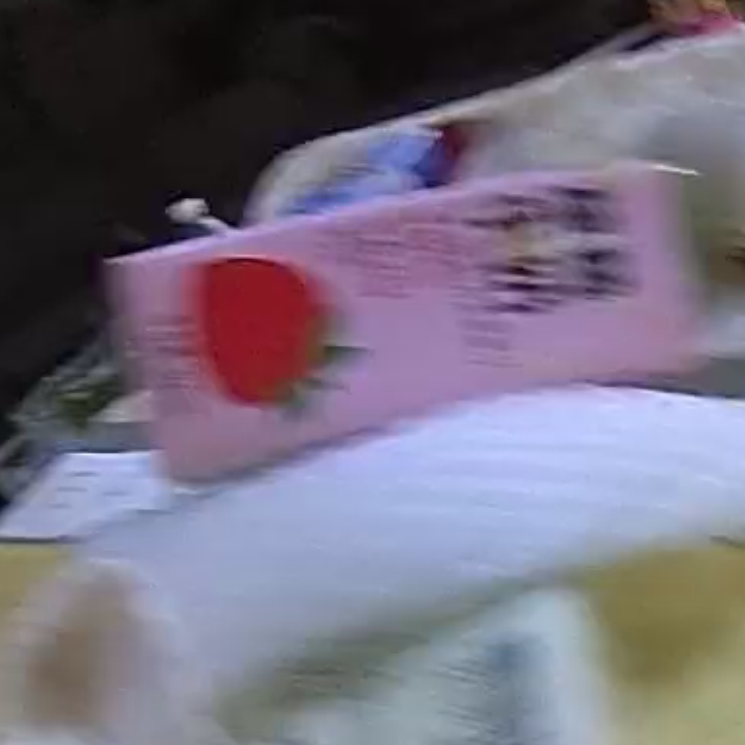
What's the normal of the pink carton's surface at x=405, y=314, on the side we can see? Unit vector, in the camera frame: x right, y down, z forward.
(0.05, -0.17, -0.98)
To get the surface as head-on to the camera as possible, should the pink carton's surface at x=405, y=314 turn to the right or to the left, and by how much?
Turn it 4° to the left
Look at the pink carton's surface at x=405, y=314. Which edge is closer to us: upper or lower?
The lower edge
